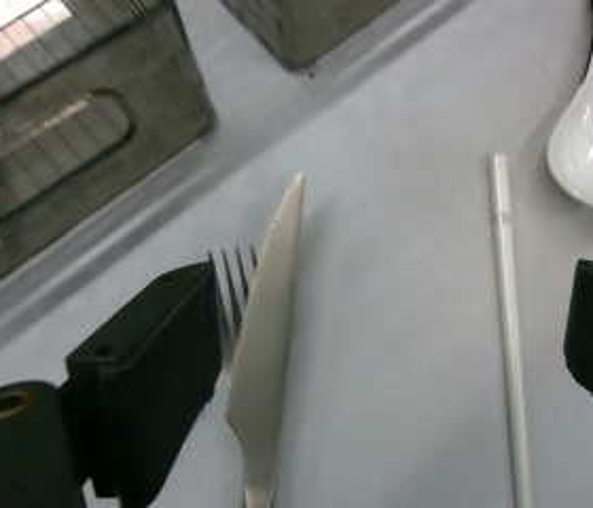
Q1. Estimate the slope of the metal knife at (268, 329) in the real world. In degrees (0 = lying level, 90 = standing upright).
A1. 6 deg

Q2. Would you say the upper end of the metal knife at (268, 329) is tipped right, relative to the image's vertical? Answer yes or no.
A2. Yes

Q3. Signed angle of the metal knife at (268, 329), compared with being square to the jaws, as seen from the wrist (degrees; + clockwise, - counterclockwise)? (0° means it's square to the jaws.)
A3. 8

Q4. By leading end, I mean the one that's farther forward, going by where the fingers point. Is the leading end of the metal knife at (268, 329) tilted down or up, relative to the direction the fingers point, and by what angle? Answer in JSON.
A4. {"direction": "up", "degrees": 64}

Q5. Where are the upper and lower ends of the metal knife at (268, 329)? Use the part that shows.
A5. (292, 173) and (241, 506)

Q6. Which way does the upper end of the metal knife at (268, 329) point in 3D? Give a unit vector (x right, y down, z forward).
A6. [0.14, -0.98, 0.14]

